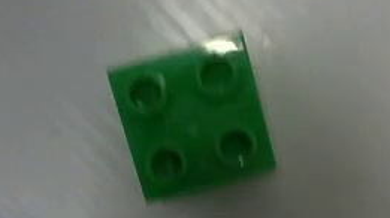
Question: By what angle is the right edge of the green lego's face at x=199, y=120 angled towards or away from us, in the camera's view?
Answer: 5° towards

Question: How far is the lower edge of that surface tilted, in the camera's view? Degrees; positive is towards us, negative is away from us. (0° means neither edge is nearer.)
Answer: 1

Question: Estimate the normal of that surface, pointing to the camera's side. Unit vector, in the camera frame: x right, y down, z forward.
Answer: (-0.10, -0.04, -0.99)

